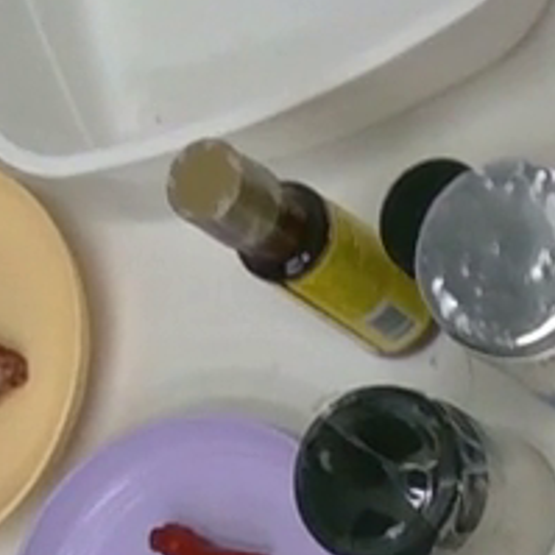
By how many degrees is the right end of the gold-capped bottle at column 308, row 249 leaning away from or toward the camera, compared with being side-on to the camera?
away from the camera by 50 degrees
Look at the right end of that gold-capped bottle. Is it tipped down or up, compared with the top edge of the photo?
down
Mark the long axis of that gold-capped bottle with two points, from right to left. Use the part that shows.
column 430, row 337 and column 178, row 155
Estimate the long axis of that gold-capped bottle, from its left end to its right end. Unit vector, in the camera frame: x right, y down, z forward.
(0.56, 0.35, 0.75)
